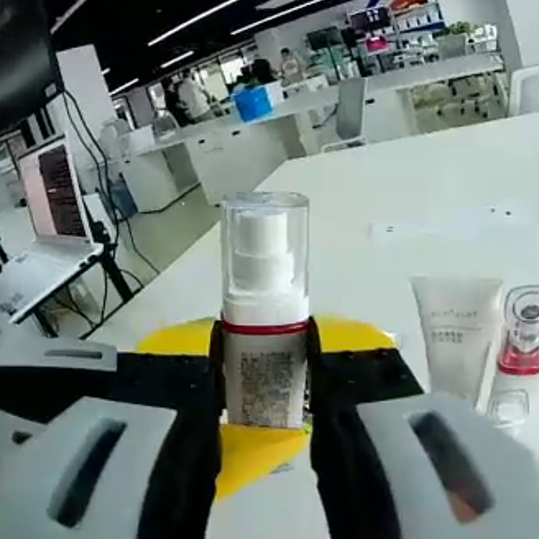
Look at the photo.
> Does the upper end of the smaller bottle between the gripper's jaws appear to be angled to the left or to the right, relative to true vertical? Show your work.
Ends: upper (266, 193); lower (261, 428)
Axis, lower to upper (right, down, forward): [0.02, -0.97, -0.23]
Up: [-0.32, -0.80, -0.50]
Result: to the right
